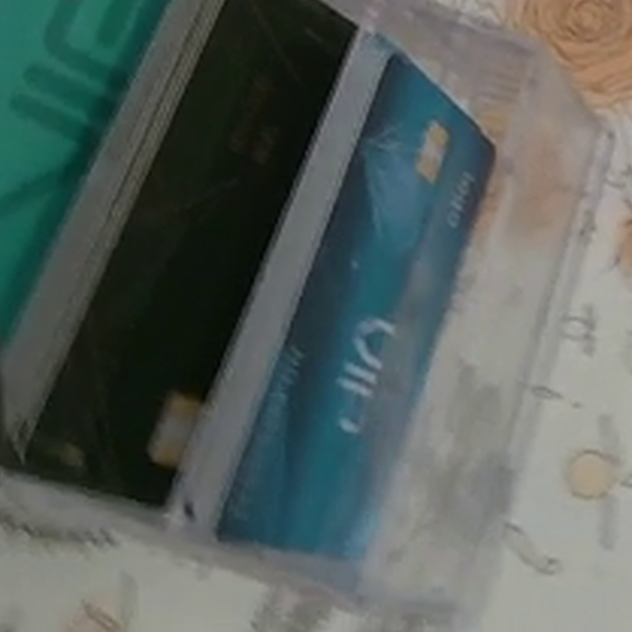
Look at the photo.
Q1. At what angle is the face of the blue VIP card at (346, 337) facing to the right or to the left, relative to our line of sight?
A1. To the right by 57°

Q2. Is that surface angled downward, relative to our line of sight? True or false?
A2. True

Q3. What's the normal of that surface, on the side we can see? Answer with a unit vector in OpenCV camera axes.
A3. (0.80, 0.23, -0.55)

